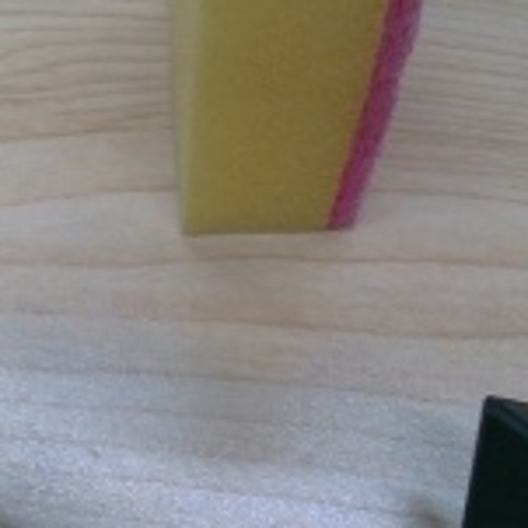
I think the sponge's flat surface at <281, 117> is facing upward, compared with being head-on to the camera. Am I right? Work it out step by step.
Normal (right, down, forward): [0.09, 0.80, -0.59]
Result: No.

